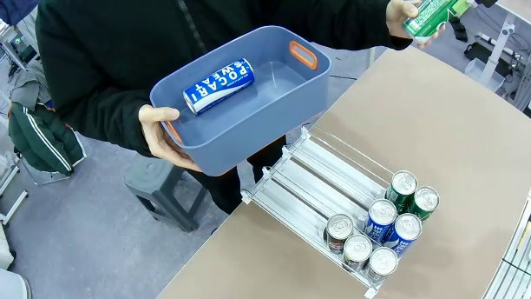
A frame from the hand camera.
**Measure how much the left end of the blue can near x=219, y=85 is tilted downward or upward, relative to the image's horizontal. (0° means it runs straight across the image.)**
Down by 32 degrees

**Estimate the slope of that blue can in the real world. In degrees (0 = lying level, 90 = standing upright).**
0 degrees

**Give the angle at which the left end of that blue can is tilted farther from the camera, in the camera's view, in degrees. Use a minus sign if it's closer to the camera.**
-9

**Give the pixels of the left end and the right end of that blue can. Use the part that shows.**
x=187, y=105 and x=251, y=66

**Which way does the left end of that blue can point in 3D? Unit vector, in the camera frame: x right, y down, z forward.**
(-0.82, 0.55, -0.17)

